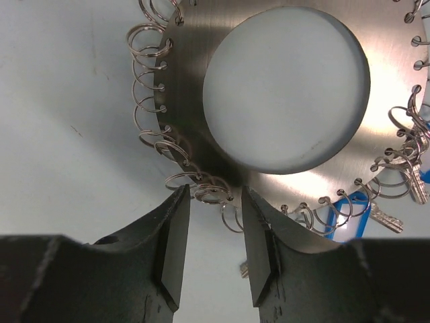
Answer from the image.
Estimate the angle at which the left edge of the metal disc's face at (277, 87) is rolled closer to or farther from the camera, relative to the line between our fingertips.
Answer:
4° farther
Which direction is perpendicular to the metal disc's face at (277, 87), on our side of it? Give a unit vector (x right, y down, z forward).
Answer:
[-0.09, 0.31, -0.95]
